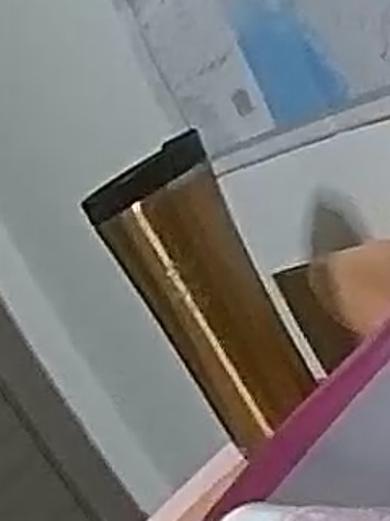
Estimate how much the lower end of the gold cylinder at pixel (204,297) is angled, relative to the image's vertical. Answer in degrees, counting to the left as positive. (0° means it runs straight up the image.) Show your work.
Ends: lower (282,430); upper (133,162)
Result: -29

